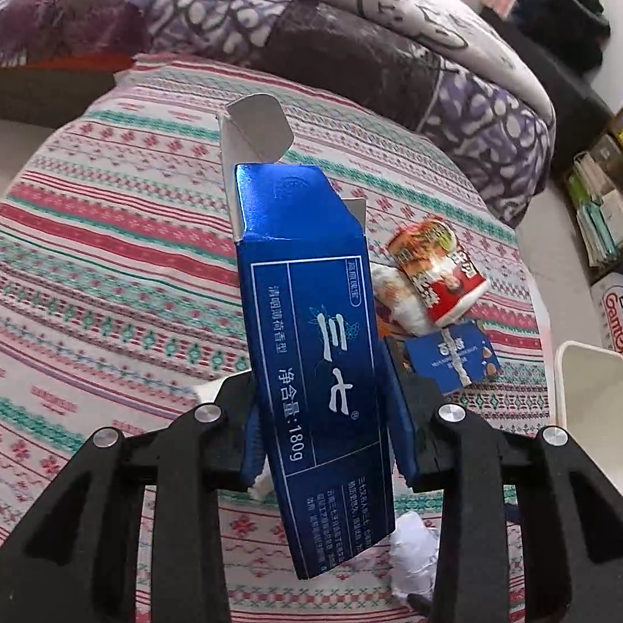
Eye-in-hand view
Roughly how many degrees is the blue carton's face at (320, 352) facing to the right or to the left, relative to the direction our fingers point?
Right by 29°
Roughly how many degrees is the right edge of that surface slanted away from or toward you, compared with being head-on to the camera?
Away by 27°
